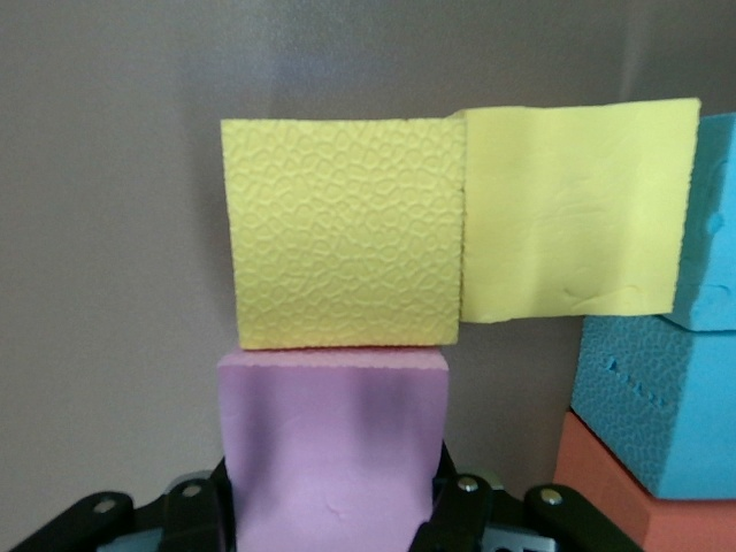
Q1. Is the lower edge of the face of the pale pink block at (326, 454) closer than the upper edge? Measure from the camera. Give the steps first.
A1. Normal (right, down, forward): x=0.03, y=0.22, z=-0.98
Result: no

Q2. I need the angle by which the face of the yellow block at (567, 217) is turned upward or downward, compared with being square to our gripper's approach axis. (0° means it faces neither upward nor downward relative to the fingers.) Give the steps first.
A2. Normal (right, down, forward): x=0.04, y=0.24, z=-0.97
Fingers: x=0.00, y=-0.11, z=0.99
Result: 7° down

